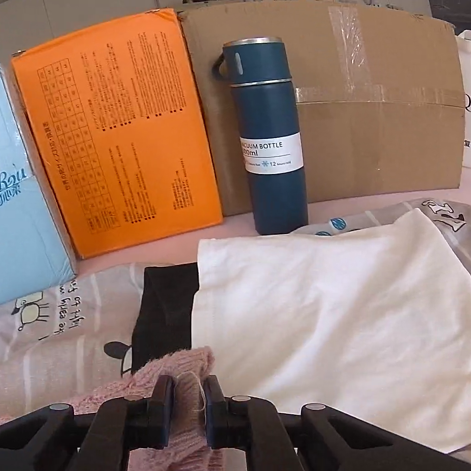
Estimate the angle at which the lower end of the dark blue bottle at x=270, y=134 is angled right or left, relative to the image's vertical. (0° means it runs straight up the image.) right by 9 deg
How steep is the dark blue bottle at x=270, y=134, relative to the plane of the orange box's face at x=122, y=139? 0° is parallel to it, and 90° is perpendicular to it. 2 deg
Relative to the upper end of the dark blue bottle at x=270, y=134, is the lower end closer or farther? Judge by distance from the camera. farther
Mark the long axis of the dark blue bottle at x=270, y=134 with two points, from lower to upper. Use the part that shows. x=282, y=233 and x=252, y=38
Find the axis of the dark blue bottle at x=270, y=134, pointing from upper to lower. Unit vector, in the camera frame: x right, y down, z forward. (0.14, 0.88, 0.46)
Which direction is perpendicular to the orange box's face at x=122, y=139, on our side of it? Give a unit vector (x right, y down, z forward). (0.21, 0.40, -0.89)
